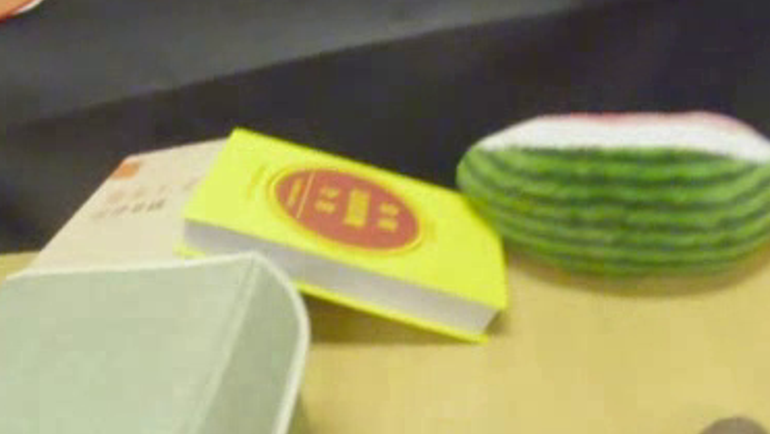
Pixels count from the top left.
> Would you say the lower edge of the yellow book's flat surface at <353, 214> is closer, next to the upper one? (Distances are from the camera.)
Yes
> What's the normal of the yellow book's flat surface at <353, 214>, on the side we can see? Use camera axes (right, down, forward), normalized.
(0.31, -0.78, -0.54)
